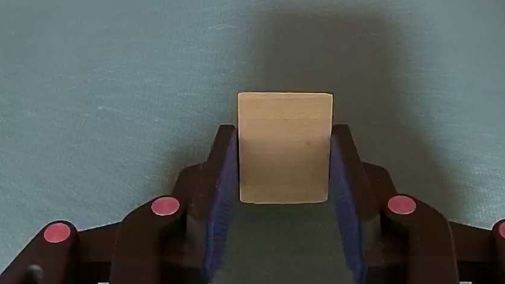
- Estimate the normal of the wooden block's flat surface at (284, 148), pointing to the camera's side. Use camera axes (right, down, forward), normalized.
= (-0.13, 0.31, -0.94)
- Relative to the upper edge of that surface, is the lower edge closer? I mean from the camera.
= No.
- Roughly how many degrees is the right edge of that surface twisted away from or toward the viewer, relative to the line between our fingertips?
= Toward the viewer by 3 deg.
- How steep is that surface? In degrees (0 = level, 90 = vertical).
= 47 deg.
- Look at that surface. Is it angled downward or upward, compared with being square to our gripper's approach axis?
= Upward.
